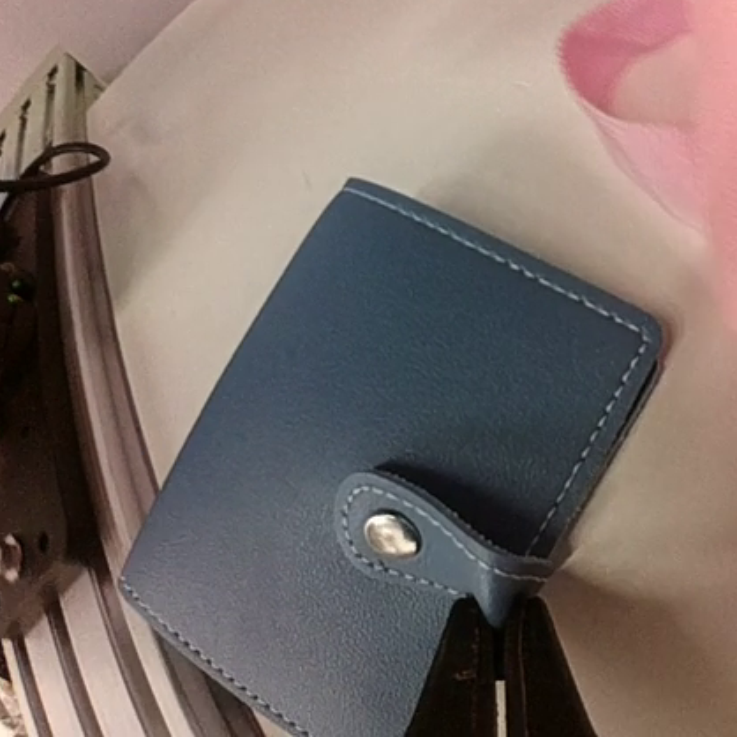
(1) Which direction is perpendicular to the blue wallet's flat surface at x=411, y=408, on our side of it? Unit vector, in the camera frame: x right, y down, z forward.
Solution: [-0.36, -0.17, -0.92]
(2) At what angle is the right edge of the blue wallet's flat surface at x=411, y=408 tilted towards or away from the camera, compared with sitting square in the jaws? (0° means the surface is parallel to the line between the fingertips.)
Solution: 8° towards the camera
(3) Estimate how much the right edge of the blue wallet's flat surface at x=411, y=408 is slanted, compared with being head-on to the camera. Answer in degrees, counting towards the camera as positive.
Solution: 17
